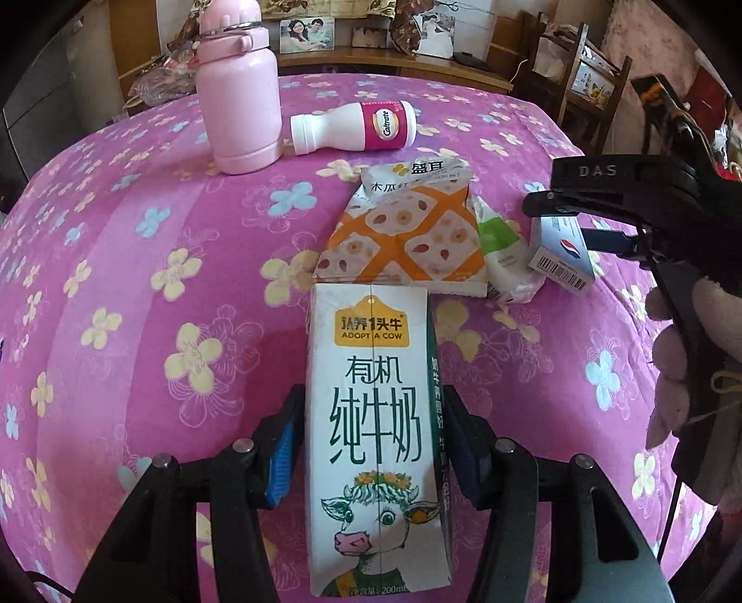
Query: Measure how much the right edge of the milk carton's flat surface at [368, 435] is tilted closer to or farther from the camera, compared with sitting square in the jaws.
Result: farther by 3°
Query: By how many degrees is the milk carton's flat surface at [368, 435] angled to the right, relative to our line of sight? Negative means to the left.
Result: 3
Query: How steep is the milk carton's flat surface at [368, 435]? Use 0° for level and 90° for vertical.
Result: 2°
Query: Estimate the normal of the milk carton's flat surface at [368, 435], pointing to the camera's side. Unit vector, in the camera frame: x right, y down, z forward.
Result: (0.06, -0.51, -0.86)
